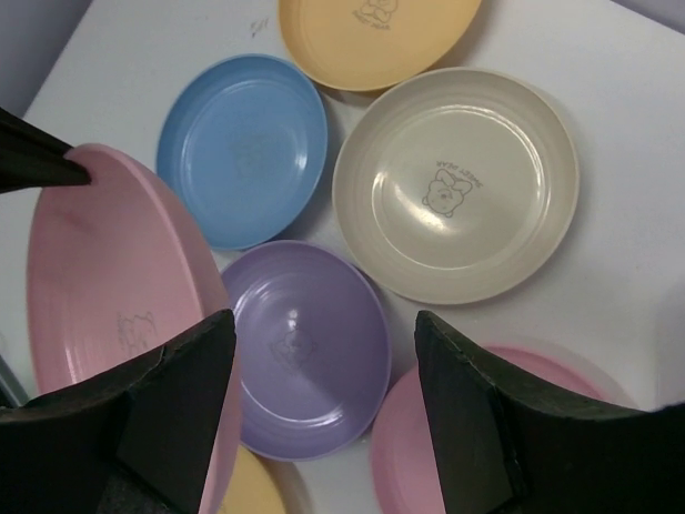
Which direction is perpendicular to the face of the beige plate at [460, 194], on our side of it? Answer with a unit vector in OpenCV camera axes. x=-0.34, y=-0.09, z=-0.94
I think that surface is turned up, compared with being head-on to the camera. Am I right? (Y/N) Y
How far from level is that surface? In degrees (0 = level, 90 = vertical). 0 deg
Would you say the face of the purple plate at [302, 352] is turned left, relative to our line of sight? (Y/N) Y
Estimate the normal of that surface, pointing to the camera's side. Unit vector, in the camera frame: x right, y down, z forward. x=-0.34, y=-0.10, z=-0.93
